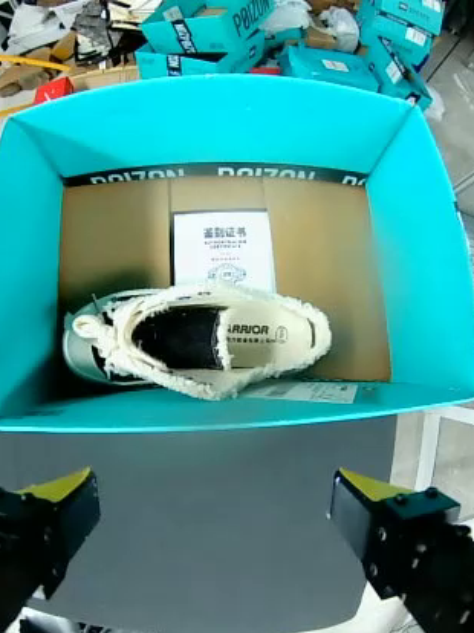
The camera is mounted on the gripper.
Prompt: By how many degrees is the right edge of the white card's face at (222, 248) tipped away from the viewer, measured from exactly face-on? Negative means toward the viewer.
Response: 1

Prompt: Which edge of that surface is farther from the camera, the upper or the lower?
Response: the upper edge

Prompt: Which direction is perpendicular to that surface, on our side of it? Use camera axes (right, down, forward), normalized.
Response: [0.05, -0.12, -0.99]

